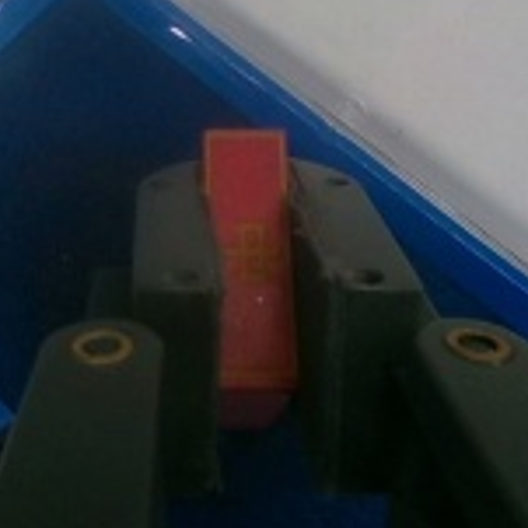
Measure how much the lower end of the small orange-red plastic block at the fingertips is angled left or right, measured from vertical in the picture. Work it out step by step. Ends: lower (268, 427); upper (242, 128)
Result: right by 5 degrees
